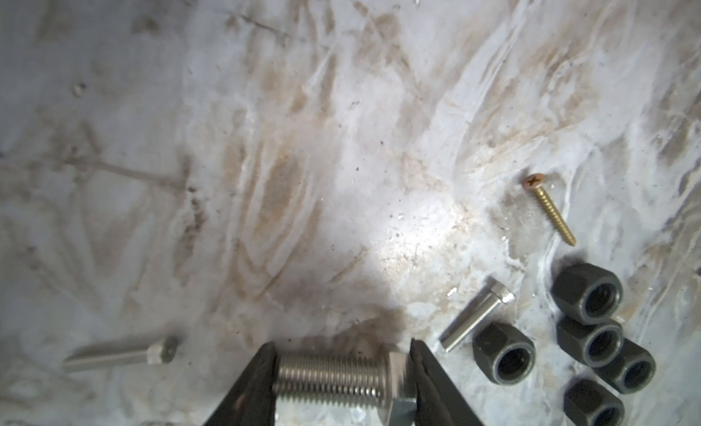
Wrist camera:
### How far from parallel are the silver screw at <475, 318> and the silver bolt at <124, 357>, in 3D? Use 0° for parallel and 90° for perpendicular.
41°

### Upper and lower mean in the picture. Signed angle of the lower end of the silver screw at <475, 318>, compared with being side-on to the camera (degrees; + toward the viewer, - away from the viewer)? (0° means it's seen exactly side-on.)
-4

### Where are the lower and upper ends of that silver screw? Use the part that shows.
<444, 349> and <505, 286>

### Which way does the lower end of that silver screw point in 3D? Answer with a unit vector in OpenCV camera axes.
x=-0.65, y=0.75, z=0.12

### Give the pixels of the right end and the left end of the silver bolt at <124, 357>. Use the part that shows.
<176, 350> and <61, 366>

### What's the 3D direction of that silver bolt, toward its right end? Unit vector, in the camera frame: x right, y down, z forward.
x=0.99, y=-0.14, z=-0.02

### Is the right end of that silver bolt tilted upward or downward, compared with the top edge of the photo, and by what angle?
8° up

